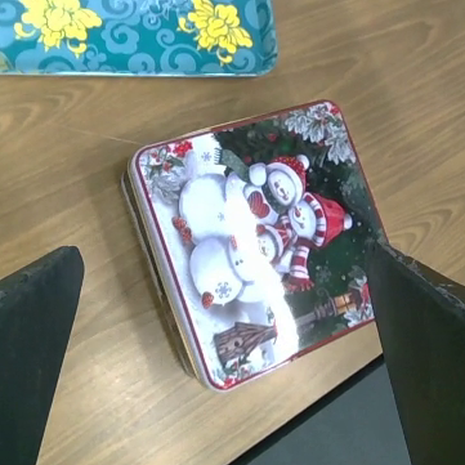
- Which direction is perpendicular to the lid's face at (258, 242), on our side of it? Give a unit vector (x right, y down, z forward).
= (0.32, -0.10, -0.94)
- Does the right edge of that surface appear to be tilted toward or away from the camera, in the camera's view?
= Away from the camera
